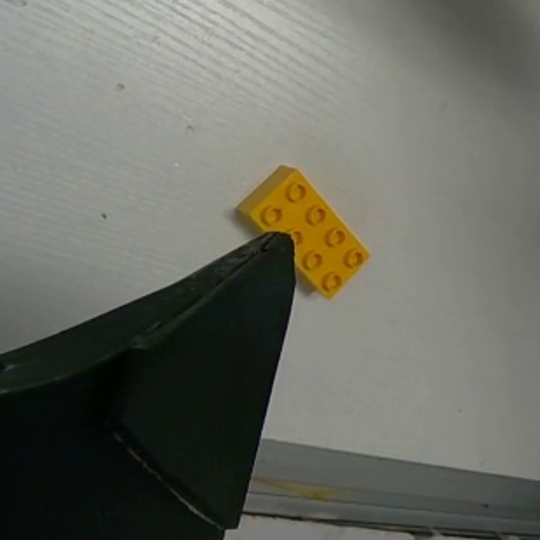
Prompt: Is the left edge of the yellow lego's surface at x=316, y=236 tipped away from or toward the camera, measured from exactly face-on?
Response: Toward the camera.

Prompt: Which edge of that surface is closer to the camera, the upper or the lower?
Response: The upper edge.

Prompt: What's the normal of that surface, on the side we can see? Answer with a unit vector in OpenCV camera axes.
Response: (0.36, 0.24, -0.90)

